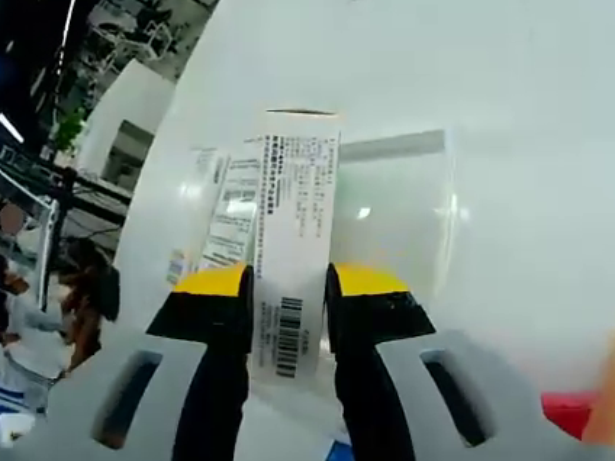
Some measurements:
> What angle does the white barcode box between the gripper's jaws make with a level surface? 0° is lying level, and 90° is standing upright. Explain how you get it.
Ends: lower <281, 381>; upper <300, 110>
Axis, upper to lower (right, down, forward): [-0.07, 0.97, 0.23]
Up: [-0.63, -0.22, -0.74]
Result: 20°
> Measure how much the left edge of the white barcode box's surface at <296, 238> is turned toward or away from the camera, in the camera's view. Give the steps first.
Normal (right, down, forward): [-0.02, 0.21, -0.98]
Result: away by 3°
